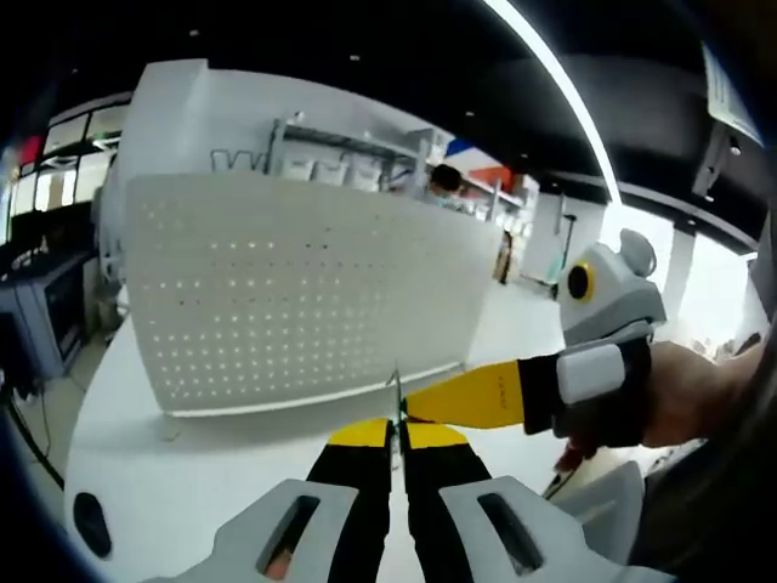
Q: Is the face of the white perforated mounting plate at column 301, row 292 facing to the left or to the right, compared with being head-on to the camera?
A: Right.
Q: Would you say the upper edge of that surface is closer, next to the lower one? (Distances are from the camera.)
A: Yes.
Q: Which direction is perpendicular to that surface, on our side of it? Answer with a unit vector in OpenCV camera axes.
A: x=0.53, y=0.33, z=-0.78
